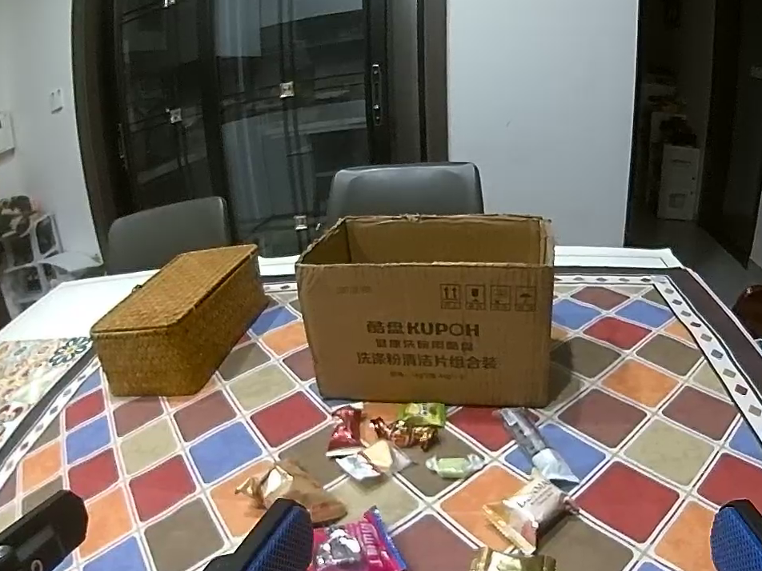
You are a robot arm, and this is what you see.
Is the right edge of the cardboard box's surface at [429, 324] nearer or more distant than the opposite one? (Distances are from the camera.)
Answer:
nearer
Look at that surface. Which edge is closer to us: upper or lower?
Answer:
the upper edge
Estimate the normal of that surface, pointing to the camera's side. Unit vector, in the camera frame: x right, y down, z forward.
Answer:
(-0.27, 0.43, -0.86)
